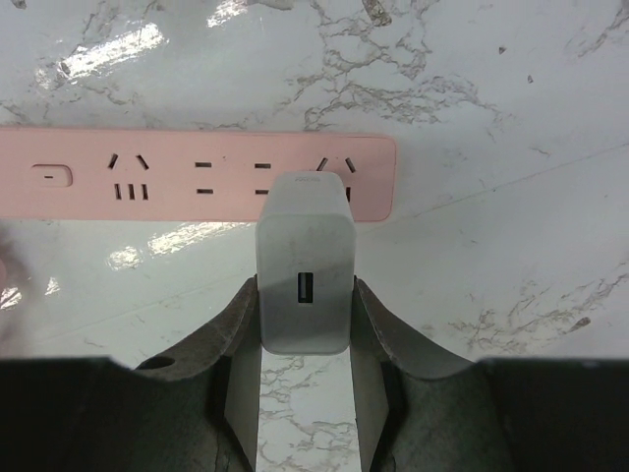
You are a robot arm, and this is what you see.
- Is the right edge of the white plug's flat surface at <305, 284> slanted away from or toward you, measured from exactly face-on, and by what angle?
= 0°
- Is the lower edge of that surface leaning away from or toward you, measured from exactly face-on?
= away
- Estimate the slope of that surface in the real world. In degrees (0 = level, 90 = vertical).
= 4°
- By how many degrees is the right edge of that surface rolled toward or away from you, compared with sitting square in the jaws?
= 0°
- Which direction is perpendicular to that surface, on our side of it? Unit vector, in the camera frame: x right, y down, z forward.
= (0.02, 0.38, -0.92)
